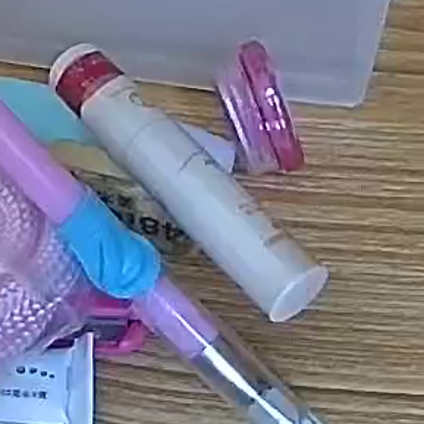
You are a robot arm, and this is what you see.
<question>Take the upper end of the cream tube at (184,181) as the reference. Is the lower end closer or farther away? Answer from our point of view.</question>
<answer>closer</answer>
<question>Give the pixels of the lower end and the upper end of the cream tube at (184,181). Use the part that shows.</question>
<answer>(307,306) and (61,54)</answer>
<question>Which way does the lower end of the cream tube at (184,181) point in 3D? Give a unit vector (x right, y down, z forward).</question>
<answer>[0.64, 0.66, -0.39]</answer>
